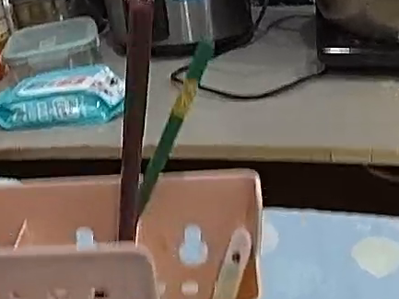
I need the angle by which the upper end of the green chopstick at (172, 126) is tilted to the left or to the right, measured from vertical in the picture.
23° to the right
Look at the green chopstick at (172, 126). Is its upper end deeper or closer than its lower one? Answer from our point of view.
closer
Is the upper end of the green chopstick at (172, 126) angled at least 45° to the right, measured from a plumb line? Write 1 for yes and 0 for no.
0
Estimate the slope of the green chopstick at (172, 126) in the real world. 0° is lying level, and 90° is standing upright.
62°
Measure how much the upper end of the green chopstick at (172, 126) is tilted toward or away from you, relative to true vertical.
6° away from me
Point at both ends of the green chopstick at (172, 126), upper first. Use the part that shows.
(208, 38) and (135, 214)
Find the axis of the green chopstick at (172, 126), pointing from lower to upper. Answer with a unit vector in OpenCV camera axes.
(0.39, -0.87, -0.29)
